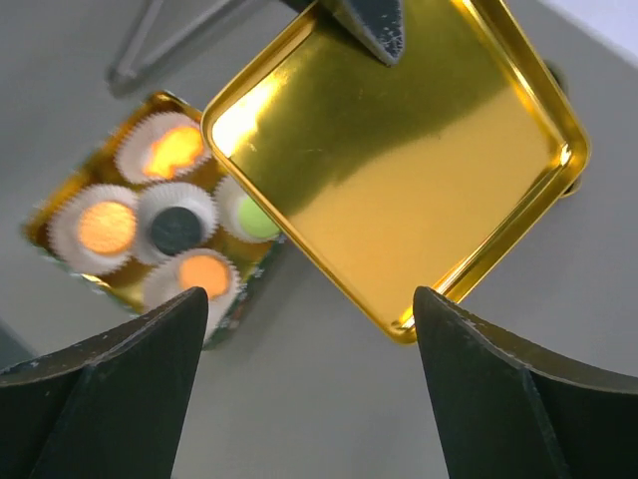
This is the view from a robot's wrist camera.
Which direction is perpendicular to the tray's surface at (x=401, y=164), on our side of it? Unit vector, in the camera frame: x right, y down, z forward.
[0.19, 0.09, -0.98]

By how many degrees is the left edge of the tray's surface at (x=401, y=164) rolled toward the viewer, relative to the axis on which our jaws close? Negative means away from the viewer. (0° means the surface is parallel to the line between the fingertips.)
10

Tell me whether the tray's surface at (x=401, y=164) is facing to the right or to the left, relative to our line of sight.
Right.

